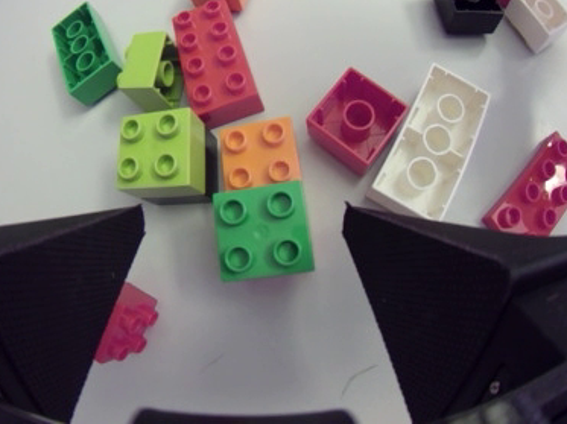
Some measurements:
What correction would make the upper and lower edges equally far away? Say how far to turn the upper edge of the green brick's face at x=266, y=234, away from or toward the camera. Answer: Turn it toward the camera by 3 deg.
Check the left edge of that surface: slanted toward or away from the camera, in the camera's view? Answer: Away.
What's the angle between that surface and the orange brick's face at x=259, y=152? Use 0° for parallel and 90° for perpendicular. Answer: 4 deg.
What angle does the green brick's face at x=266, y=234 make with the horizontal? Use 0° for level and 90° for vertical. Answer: 1 deg.
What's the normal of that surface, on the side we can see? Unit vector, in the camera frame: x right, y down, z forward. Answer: (-0.12, -0.12, -0.98)
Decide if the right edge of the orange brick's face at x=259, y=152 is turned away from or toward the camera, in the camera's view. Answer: Toward.
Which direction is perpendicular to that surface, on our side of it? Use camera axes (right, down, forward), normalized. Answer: (-0.10, -0.05, -0.99)
